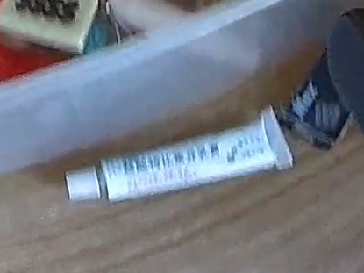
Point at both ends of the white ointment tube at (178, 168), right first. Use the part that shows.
(289, 139) and (65, 189)
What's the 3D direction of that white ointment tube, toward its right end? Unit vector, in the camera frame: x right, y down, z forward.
(0.96, -0.21, 0.16)
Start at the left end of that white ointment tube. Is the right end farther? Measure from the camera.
yes
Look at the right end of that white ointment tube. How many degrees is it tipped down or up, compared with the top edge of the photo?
13° up
